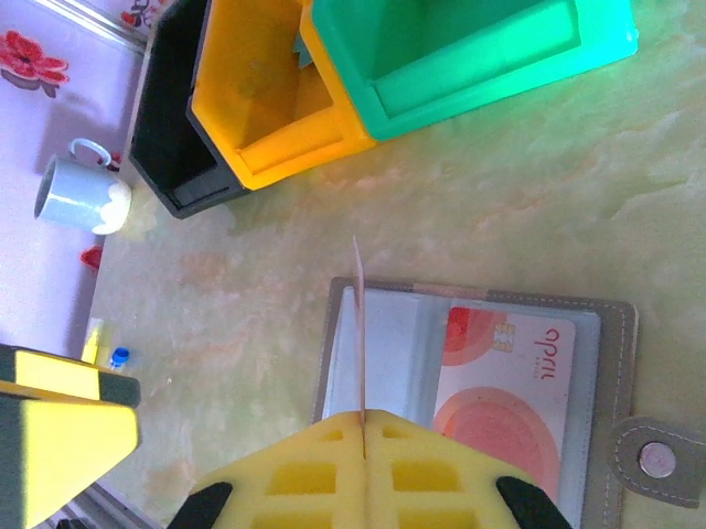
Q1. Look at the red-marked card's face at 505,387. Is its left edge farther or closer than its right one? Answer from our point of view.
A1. Farther

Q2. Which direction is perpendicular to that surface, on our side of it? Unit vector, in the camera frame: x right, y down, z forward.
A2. (-0.67, -0.20, -0.71)

